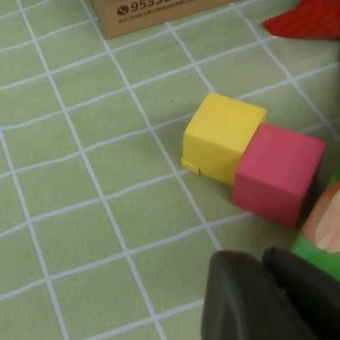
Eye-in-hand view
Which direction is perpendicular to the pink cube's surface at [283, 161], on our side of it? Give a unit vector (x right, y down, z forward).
(-0.03, -0.54, -0.84)
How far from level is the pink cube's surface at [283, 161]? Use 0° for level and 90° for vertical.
2 degrees
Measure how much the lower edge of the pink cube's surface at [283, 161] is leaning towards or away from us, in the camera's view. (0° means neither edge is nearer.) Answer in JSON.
{"direction": "towards", "degrees": 34}
